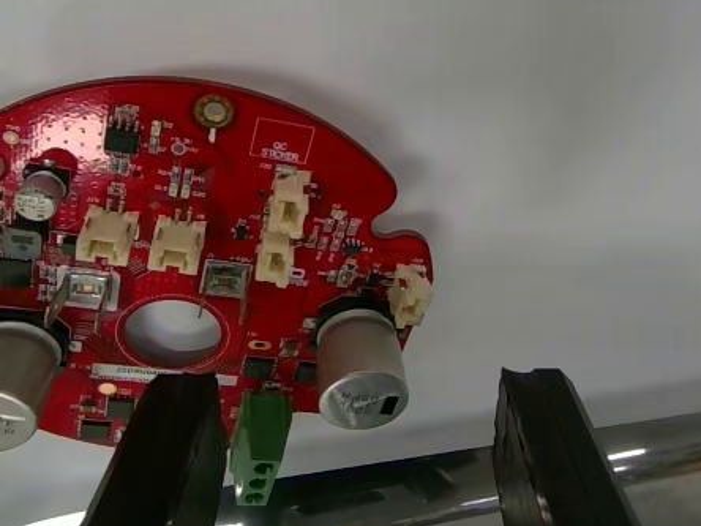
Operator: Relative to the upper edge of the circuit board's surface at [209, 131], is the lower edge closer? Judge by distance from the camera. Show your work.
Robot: Normal (right, down, forward): (0.10, 0.68, -0.73)
Result: No
